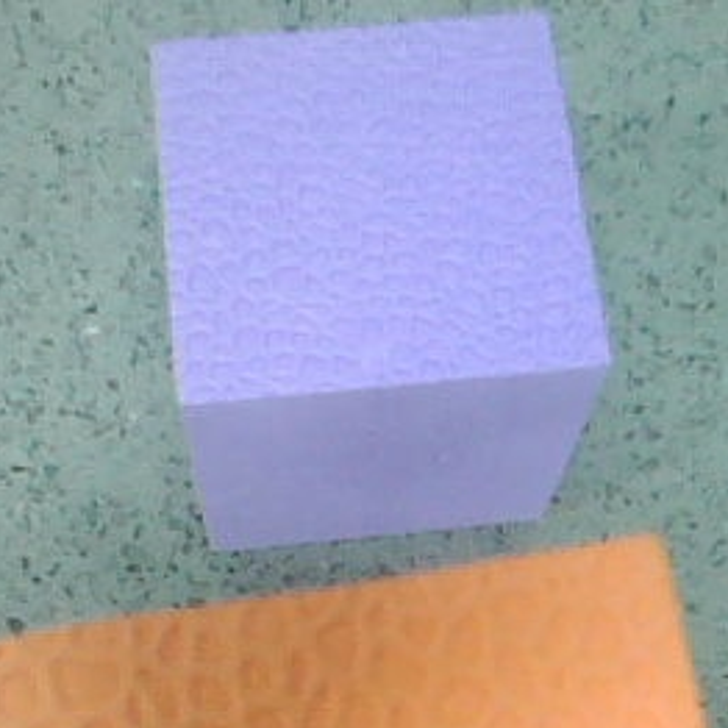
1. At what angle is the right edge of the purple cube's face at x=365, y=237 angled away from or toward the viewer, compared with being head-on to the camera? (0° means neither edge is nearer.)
Away by 2°.
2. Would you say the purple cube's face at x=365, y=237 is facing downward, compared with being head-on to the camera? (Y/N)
N
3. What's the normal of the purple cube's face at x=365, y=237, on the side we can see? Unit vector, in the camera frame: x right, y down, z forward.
(0.02, -0.48, -0.88)
